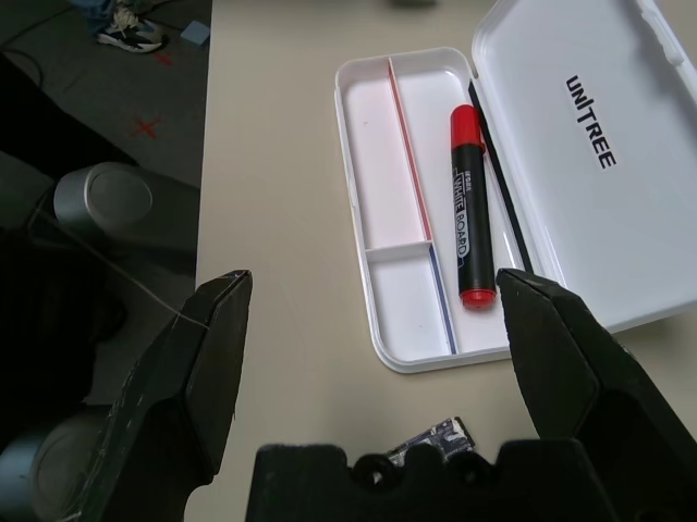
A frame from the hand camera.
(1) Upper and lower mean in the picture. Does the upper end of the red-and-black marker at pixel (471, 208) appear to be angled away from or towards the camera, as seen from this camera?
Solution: away
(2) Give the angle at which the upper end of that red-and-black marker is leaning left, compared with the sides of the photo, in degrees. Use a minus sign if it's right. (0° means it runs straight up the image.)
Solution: 5
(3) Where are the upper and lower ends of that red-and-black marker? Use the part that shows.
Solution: (462, 105) and (479, 308)
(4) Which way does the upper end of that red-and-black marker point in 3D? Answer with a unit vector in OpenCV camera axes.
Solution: [0.04, -0.93, 0.36]
